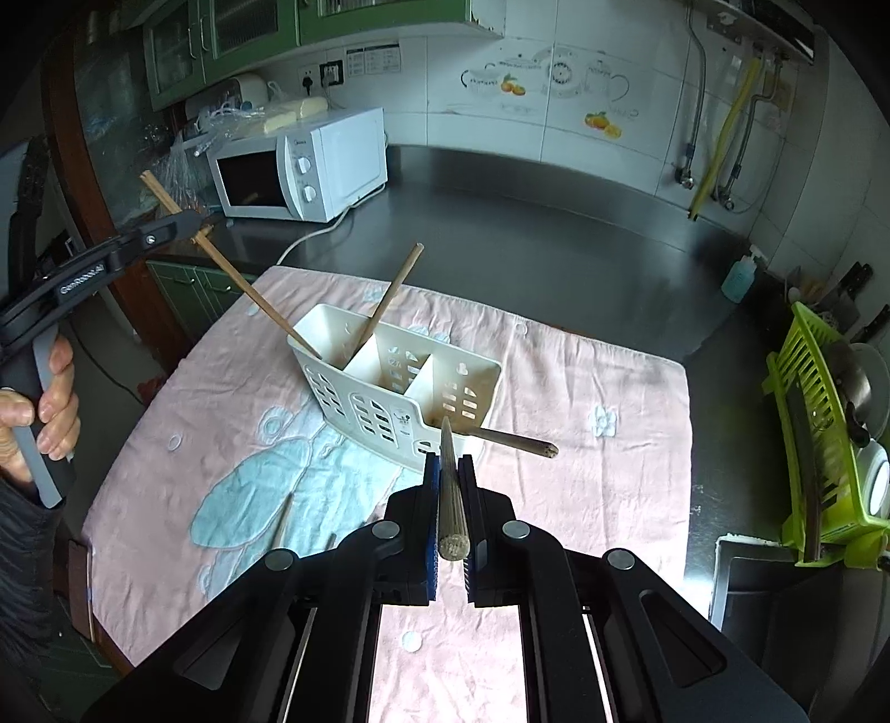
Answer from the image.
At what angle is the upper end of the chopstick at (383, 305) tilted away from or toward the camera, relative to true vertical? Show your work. Ends: upper (421, 243); lower (346, 368)
Axis, lower to upper (right, down, forward): x=0.54, y=-0.65, z=-0.53
Up: x=0.03, y=-0.66, z=-0.75
Result: Away from the camera by 1°
